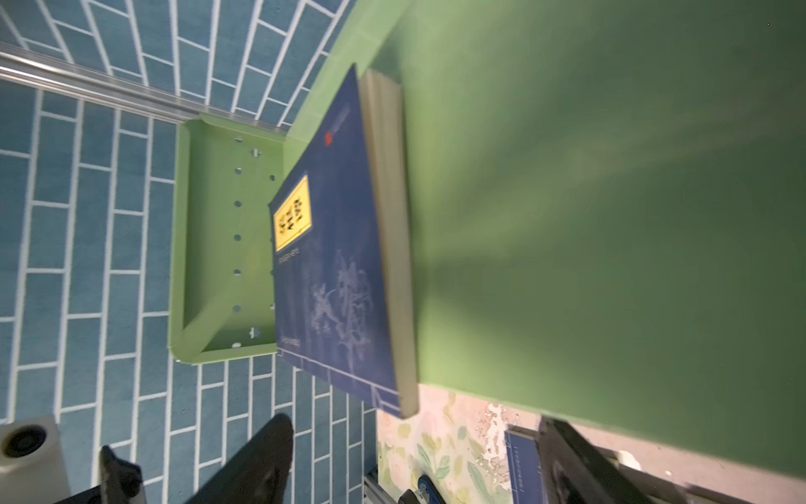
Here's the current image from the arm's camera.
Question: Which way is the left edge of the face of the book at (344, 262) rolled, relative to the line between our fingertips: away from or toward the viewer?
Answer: Away from the viewer.

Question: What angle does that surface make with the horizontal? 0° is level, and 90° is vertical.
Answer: 4°.

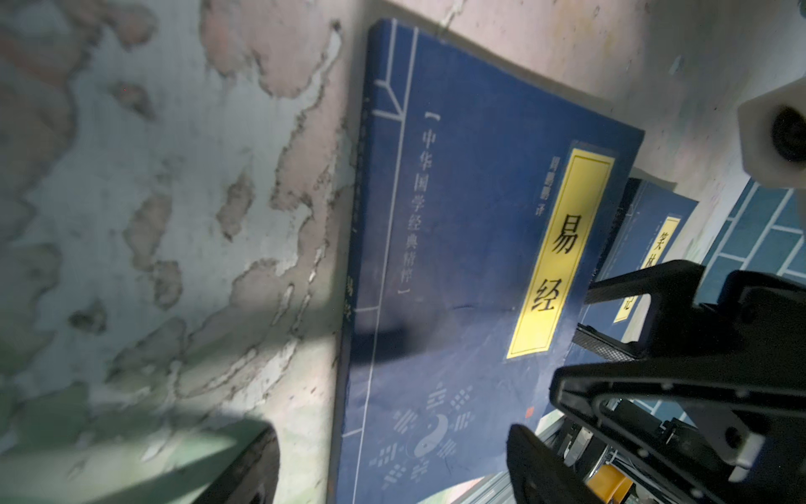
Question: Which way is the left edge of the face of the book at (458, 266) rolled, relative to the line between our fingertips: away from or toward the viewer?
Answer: Toward the viewer.

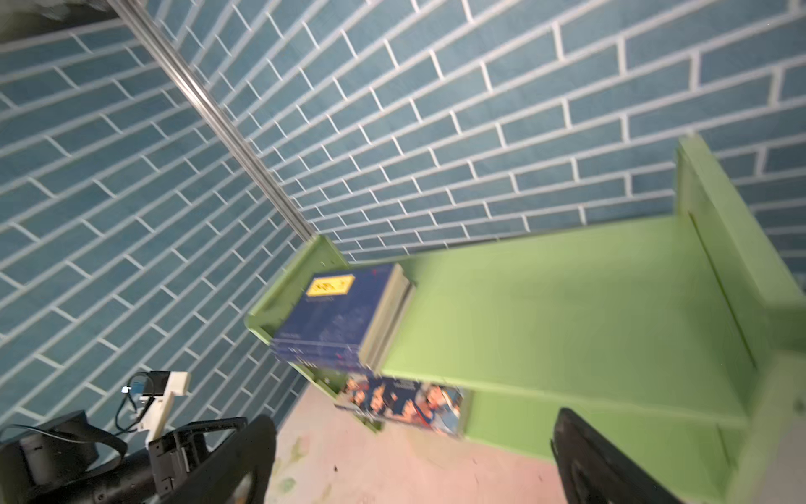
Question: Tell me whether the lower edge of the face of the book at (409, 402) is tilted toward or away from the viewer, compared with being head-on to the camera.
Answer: Toward the viewer.

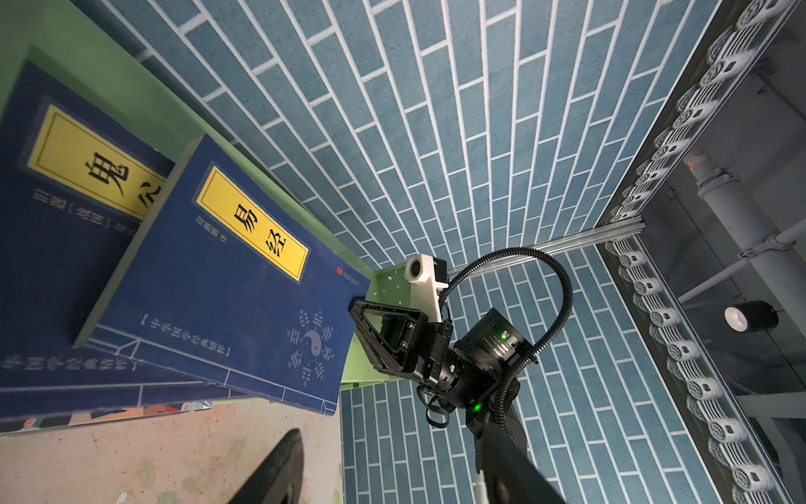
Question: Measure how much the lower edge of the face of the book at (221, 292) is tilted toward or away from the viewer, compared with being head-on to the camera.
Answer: 7° toward the viewer.

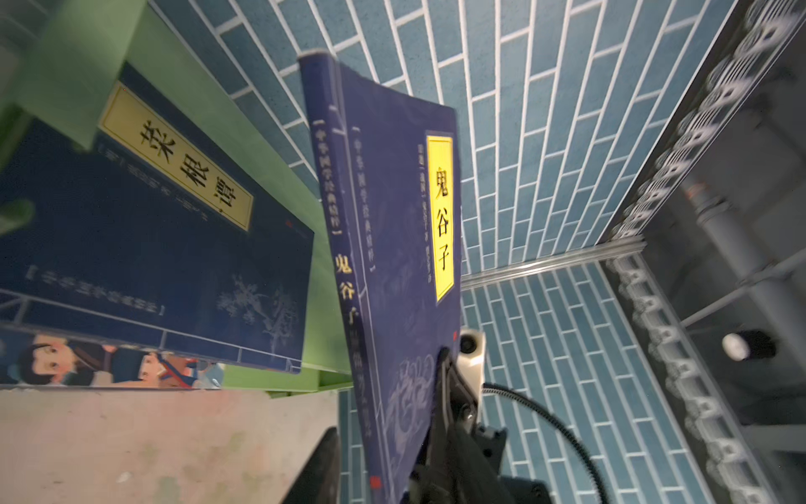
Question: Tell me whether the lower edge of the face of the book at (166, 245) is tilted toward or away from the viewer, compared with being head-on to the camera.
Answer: Toward the viewer.

